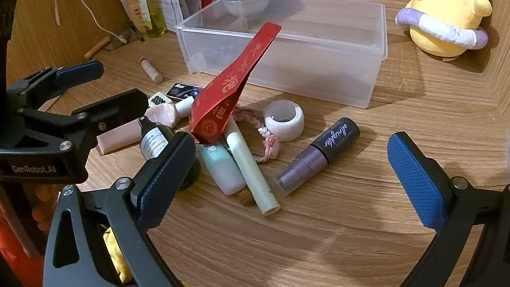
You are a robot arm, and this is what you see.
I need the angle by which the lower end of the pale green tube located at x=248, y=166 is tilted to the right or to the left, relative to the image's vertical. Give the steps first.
Ends: lower x=272, y=213; upper x=226, y=118
Result: to the right by 26 degrees
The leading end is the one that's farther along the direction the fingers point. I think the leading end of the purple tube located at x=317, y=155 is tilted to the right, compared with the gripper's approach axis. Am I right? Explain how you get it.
Ends: right x=353, y=121; left x=279, y=188
Axis, left to right (right, down, forward): x=0.79, y=-0.60, z=0.14
Fingers: x=0.14, y=-0.55, z=0.82
Result: yes
